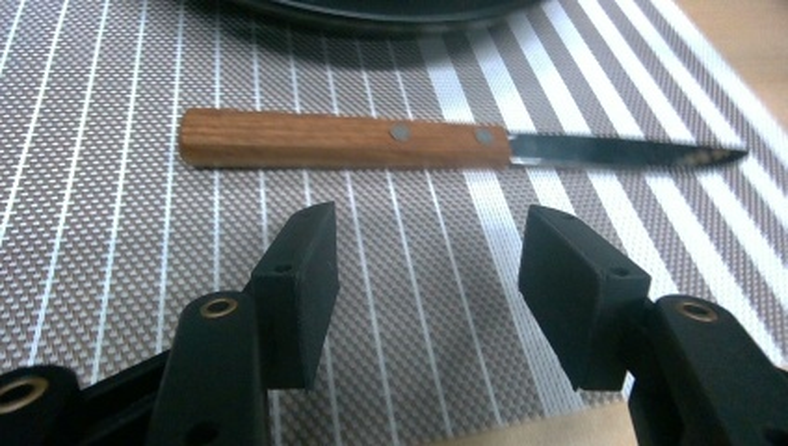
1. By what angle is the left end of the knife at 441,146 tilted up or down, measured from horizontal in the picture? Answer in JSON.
{"direction": "up", "degrees": 2}
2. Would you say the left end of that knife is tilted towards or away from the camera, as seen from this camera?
Towards
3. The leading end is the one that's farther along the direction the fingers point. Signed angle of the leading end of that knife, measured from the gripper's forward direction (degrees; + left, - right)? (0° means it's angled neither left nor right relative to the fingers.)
-75
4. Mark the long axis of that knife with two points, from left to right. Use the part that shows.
178,136 and 745,158
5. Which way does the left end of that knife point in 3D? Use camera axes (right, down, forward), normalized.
[-0.97, 0.01, -0.26]
